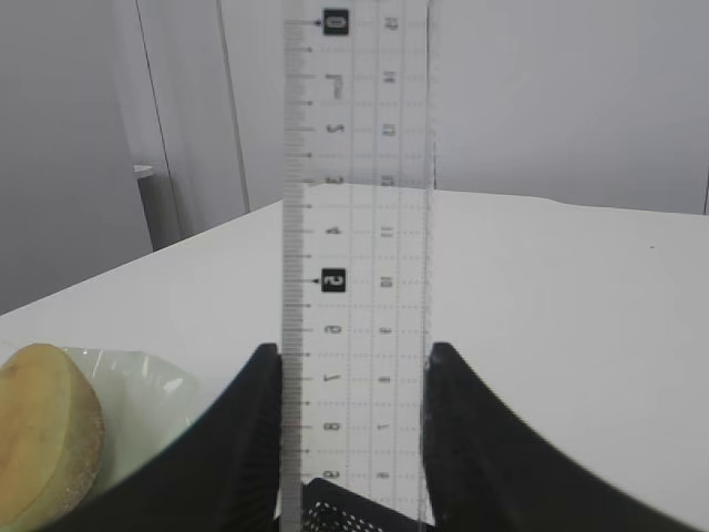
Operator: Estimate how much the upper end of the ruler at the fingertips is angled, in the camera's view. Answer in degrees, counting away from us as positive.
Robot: -8
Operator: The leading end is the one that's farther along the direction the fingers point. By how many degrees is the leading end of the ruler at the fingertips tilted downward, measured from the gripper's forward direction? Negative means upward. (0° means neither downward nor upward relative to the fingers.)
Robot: -70
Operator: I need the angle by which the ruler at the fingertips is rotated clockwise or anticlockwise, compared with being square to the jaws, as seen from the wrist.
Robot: 0 deg
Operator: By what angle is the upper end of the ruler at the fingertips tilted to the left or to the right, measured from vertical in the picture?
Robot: 0 deg
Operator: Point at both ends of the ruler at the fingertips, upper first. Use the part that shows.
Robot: [358, 0] and [357, 531]
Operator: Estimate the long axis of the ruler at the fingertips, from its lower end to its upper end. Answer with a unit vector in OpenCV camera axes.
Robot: [0.00, -0.99, -0.11]
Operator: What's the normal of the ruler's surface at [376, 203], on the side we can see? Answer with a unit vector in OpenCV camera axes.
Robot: [0.04, 0.12, -0.99]
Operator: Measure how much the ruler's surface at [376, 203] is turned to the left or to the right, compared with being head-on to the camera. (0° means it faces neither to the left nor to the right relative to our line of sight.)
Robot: To the right by 5 deg
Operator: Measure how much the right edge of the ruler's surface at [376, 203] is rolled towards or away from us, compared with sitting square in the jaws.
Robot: Away from us by 1 deg
